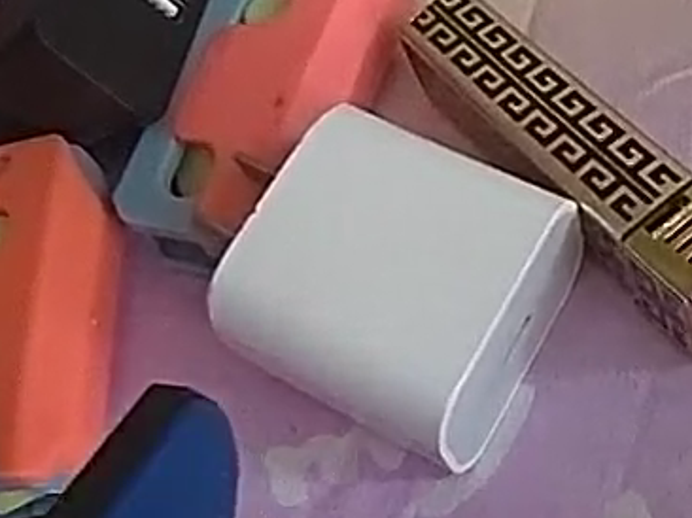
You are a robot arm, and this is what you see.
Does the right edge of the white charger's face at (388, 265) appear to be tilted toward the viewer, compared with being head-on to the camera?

Yes.

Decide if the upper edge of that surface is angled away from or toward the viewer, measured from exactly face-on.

Away.

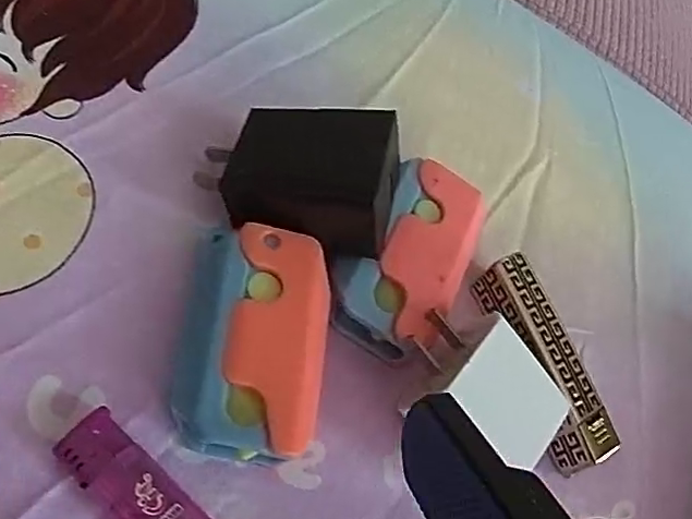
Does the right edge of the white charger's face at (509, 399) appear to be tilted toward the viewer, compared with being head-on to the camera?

No.

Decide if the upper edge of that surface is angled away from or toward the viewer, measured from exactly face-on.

Away.

